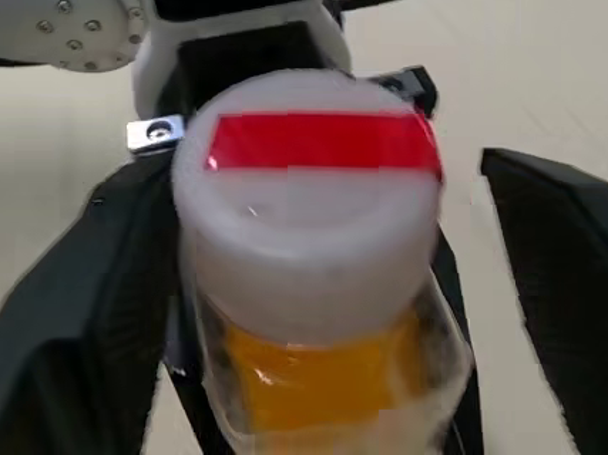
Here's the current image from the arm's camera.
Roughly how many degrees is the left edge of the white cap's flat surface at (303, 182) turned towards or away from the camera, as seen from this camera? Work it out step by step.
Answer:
Normal (right, down, forward): [0.01, -0.45, -0.89]
Result: 1 deg towards
